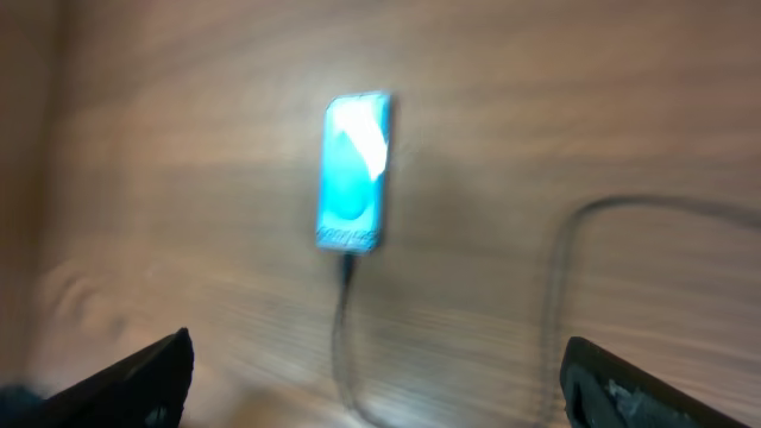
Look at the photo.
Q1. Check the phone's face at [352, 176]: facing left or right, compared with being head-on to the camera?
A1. Left

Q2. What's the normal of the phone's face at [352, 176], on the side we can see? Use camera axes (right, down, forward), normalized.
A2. (-0.52, -0.06, -0.85)

